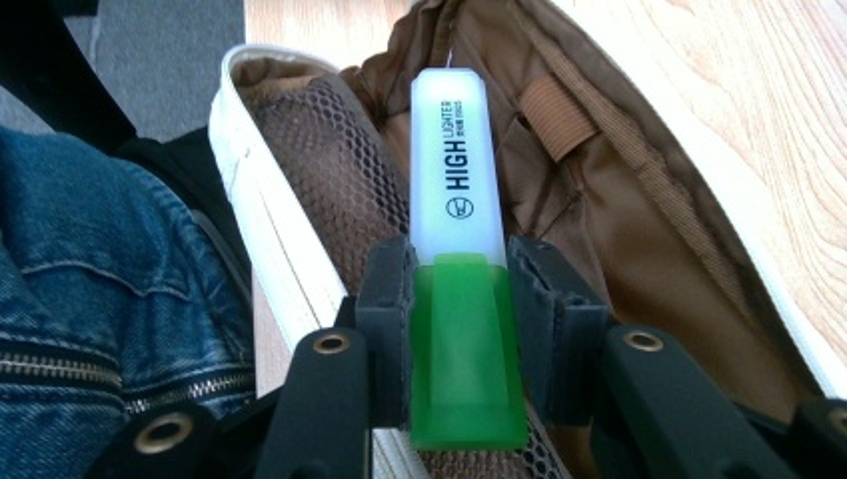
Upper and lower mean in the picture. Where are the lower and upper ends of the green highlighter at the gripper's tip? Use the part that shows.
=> 462,448 and 456,67
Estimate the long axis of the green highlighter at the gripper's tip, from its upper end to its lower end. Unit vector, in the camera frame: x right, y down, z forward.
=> x=-0.03, y=0.85, z=-0.53
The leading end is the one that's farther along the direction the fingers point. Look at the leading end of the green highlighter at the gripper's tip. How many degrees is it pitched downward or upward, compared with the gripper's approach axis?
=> 40 degrees up.
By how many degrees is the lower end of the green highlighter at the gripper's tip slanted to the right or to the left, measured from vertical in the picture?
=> 1 degree right.
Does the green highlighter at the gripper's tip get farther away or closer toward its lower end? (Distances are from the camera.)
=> Closer.
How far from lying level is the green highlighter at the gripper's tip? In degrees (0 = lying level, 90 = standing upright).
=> 15 degrees.
